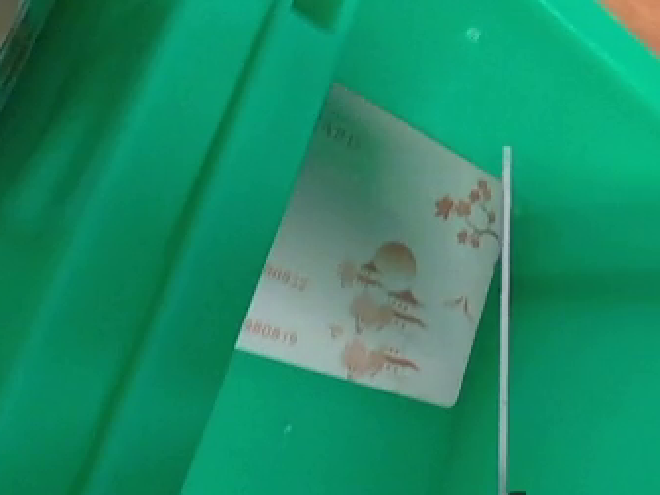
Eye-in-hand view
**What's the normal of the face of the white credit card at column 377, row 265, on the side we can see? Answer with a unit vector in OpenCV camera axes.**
[0.47, -0.03, -0.88]

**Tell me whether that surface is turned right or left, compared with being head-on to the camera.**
Right

